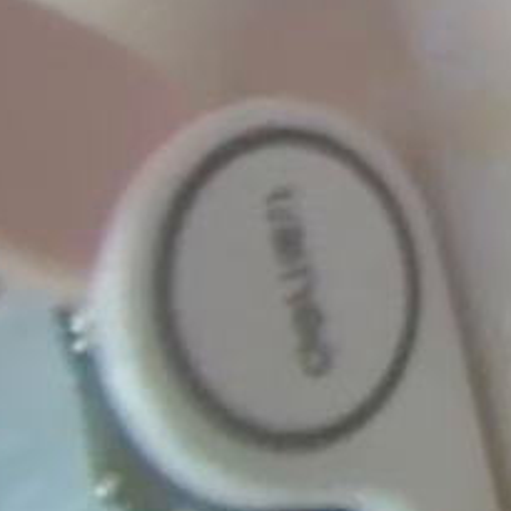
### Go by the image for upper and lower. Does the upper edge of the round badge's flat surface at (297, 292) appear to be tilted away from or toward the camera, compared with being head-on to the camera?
Away from the camera

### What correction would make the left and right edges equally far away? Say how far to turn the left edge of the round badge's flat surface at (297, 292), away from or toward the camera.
Turn it away from the camera by 47°

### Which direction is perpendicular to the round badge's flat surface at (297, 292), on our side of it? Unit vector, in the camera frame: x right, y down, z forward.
(0.70, -0.28, -0.66)

